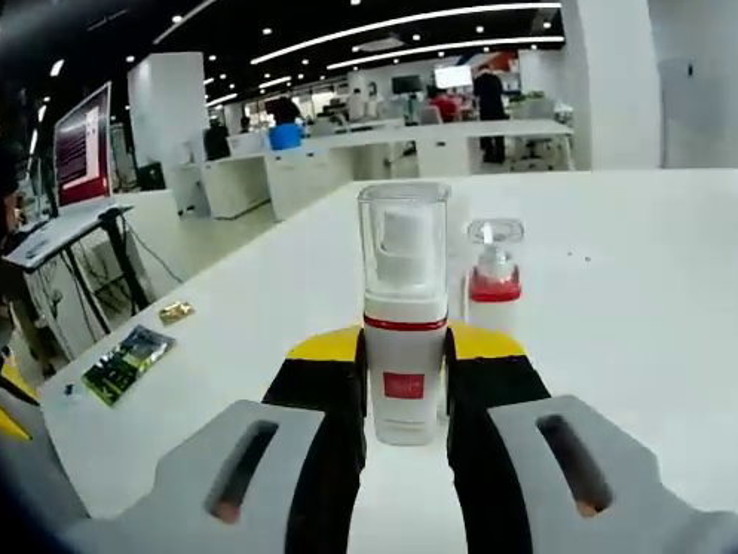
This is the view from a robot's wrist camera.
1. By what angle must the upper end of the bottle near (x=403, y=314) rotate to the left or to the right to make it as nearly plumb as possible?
Turn it 7° left
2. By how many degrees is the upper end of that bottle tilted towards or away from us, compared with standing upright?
4° away
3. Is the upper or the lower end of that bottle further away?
Lower
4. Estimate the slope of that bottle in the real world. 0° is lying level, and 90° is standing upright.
82°
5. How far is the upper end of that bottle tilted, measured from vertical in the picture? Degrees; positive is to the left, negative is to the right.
0
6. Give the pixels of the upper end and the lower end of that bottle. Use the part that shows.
(x=403, y=181) and (x=404, y=444)
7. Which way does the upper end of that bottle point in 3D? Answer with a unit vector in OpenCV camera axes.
[-0.04, -0.90, -0.44]
